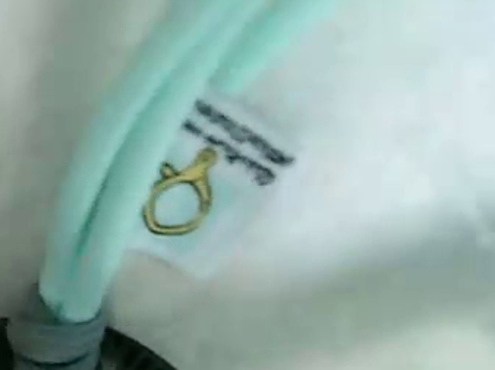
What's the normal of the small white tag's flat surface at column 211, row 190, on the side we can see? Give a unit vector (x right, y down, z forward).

(0.25, 0.33, -0.91)

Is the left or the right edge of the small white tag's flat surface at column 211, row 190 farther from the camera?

the right edge

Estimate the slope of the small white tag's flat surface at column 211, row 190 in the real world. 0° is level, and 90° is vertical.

1°

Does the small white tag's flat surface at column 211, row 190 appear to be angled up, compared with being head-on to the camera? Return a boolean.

false

